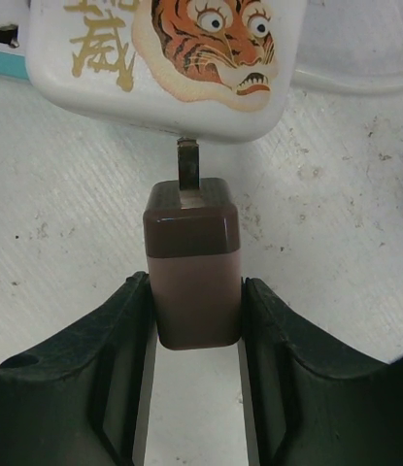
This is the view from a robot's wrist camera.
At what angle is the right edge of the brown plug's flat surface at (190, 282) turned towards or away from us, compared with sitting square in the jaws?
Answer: away from us by 3 degrees
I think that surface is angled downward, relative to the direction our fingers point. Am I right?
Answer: nope
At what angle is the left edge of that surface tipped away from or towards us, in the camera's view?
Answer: towards us by 1 degree
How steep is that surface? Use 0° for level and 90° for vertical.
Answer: 8 degrees
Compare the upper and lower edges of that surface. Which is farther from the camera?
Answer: the lower edge
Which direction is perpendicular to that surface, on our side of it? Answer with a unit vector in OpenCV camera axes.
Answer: (0.04, 0.34, -0.94)
